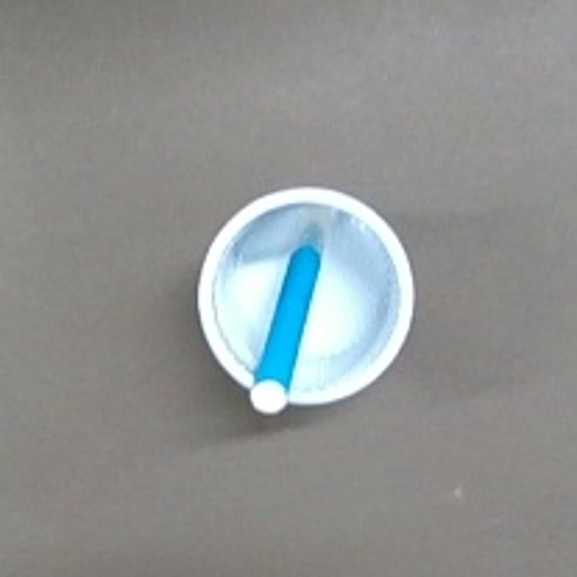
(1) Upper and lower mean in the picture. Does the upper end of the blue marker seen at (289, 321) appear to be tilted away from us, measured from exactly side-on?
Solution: Yes.
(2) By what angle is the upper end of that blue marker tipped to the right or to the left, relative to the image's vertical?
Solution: To the right by 16 deg.
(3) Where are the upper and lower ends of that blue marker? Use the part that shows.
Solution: (315, 227) and (263, 413)
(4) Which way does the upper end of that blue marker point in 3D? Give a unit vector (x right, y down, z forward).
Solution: x=0.18, y=-0.62, z=0.77
